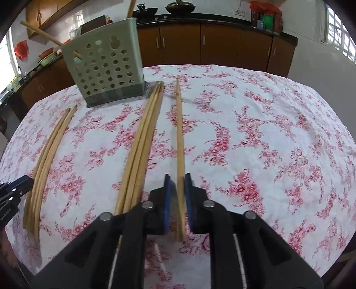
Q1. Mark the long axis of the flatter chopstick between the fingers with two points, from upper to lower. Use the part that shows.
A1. [178, 78] and [182, 241]

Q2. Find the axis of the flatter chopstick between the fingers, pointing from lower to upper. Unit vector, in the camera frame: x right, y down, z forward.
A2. (-0.01, -0.78, 0.62)

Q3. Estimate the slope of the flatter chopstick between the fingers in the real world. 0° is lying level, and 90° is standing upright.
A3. 1 deg

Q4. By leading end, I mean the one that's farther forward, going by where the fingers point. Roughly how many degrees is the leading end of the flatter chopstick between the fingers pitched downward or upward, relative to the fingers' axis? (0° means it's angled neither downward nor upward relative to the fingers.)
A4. upward by 37 deg

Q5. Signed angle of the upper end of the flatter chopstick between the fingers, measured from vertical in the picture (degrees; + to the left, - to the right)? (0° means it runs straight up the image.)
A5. 1

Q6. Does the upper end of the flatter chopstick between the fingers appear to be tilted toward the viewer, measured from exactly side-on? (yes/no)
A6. no

